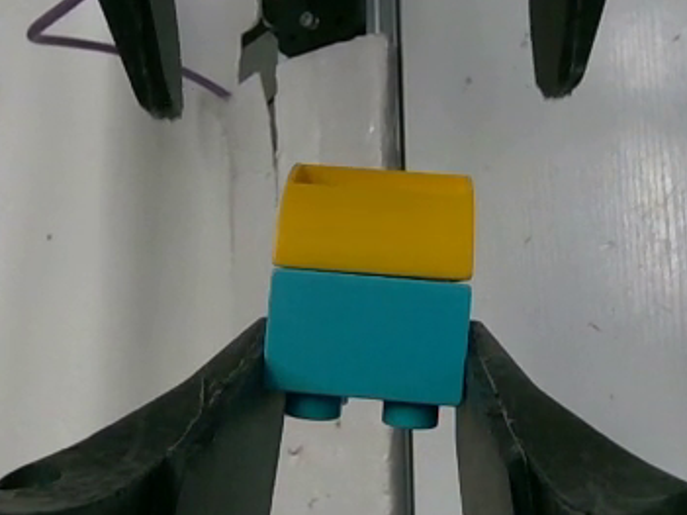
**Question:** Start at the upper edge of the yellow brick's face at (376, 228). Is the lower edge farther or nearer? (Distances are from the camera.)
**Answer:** nearer

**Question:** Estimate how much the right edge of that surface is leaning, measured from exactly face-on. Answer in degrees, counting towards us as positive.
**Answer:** 2

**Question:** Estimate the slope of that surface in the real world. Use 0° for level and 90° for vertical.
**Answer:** 36°

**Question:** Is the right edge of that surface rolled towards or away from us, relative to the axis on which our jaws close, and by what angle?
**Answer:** 1° away

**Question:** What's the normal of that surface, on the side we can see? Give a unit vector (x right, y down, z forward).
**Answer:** x=-0.07, y=-0.33, z=-0.94

